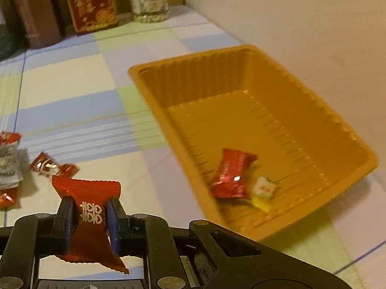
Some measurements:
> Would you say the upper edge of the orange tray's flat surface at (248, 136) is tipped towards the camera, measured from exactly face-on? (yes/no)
No
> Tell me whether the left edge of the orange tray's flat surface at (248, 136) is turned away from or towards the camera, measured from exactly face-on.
Towards
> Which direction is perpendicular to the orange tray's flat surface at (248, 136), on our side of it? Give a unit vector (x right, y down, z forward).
x=0.07, y=-0.71, z=-0.70
